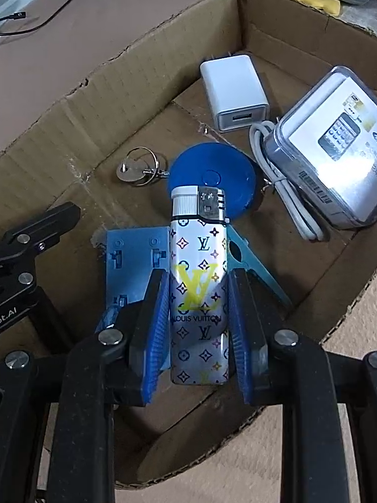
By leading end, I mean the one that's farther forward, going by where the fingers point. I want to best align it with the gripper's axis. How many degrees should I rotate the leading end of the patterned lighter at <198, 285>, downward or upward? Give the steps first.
Ends: upper <198, 185>; lower <198, 384>
Axis, lower to upper (right, down, forward): (0.00, -0.99, 0.14)
Fingers: (0.03, -0.42, 0.91)
Result: turn it downward by 57°
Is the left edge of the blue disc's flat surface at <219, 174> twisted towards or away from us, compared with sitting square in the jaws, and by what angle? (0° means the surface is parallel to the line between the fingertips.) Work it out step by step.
Normal (right, down, forward): (-0.13, -0.20, -0.97)
Line between the fingertips: (1.00, 0.00, -0.03)
Result: away from us by 6°
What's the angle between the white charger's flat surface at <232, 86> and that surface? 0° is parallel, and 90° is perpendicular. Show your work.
Normal (right, down, forward): (-0.14, -0.20, -0.97)
Other normal: (-0.13, -0.20, -0.97)
Result: 1°
